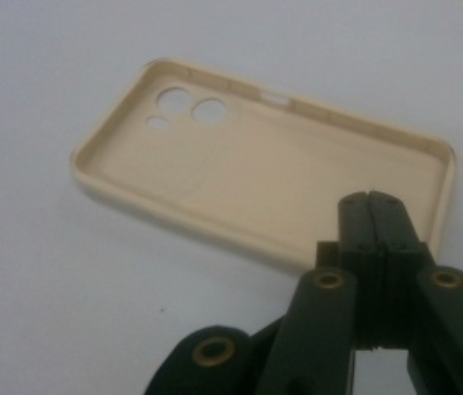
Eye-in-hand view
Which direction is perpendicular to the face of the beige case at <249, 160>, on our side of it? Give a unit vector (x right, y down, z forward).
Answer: (-0.23, -0.46, -0.86)
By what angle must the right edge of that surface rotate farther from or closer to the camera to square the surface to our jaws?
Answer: 0 degrees.
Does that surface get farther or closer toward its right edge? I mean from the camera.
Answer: Closer.
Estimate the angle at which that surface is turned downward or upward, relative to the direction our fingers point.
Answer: 45 degrees upward.
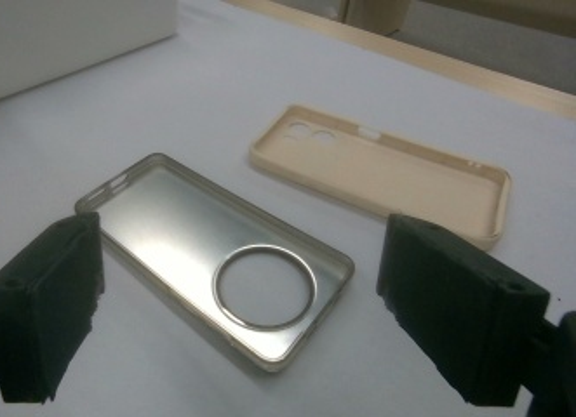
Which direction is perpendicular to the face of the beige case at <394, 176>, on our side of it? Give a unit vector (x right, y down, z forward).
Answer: (0.11, -0.70, -0.71)
